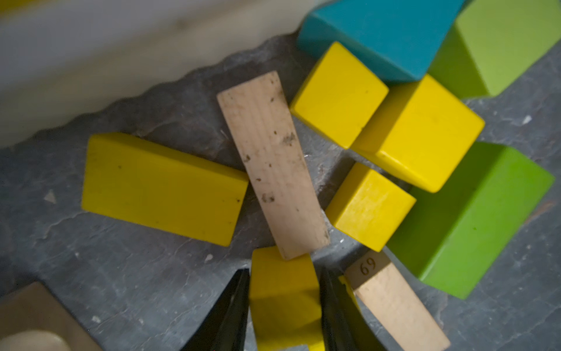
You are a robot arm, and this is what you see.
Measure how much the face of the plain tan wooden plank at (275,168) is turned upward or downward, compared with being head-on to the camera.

15 degrees down

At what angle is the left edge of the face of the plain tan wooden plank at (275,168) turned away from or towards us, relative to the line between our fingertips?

3 degrees towards

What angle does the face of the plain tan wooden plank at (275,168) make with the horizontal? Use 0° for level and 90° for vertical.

3 degrees

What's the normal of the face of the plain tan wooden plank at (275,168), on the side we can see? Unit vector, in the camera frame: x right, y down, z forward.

x=0.04, y=0.28, z=-0.96

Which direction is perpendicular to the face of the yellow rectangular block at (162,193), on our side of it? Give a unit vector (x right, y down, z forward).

x=0.07, y=0.26, z=-0.96

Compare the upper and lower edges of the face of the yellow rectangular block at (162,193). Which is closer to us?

upper

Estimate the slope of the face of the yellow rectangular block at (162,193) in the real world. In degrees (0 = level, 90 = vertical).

1 degree

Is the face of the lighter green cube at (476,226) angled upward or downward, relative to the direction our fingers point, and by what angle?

12 degrees up

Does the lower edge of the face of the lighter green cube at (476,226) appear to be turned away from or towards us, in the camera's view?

away

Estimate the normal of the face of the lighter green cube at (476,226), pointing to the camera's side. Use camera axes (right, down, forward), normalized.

x=0.05, y=0.27, z=-0.96

